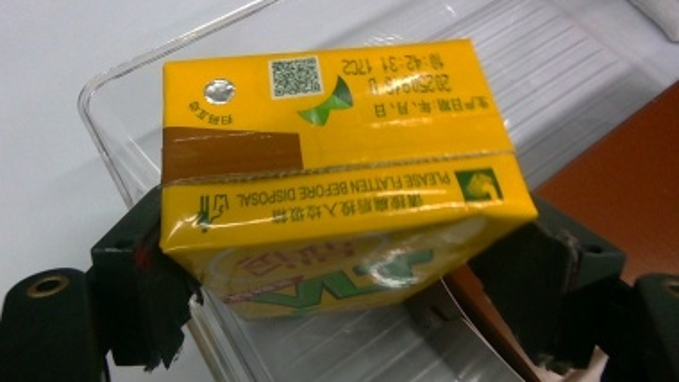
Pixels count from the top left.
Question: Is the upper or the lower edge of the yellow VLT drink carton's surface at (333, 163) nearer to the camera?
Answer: lower

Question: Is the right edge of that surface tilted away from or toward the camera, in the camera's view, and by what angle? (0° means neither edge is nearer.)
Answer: away by 5 deg

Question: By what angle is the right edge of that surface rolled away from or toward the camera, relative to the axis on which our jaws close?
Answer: 0 deg

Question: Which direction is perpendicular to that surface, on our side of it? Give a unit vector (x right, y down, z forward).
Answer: (0.10, -0.32, -0.94)

